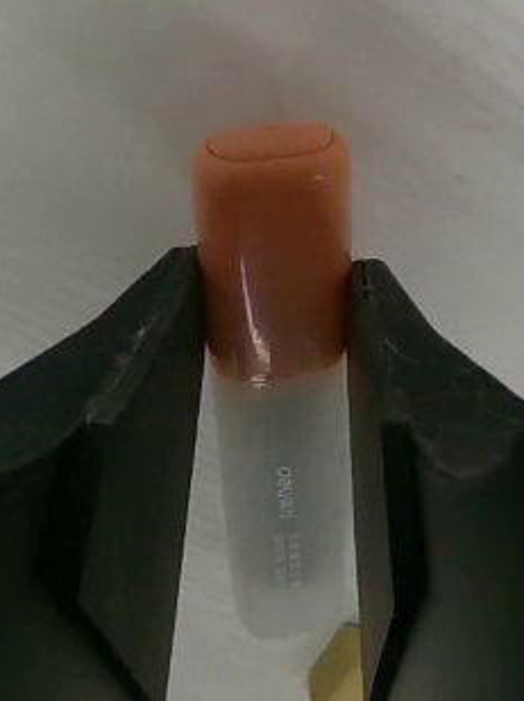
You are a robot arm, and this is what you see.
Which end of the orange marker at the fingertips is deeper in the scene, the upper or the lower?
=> lower
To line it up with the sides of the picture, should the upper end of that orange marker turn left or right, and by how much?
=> turn it right by 2 degrees
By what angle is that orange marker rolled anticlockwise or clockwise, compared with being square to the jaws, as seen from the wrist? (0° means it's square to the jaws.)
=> anticlockwise by 1 degree
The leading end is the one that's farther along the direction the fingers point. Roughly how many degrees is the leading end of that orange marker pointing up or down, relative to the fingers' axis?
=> up by 67 degrees
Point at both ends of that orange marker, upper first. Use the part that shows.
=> (268, 123) and (290, 634)
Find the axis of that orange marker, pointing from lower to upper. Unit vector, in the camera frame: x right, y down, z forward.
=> [-0.05, -0.78, -0.62]
